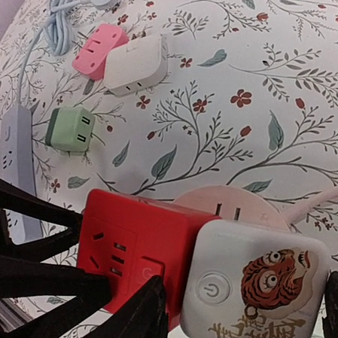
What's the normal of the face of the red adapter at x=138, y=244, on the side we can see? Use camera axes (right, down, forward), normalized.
[-0.46, -0.20, -0.86]
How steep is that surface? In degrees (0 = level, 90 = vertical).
3°.
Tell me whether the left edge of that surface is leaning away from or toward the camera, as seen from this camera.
Away.
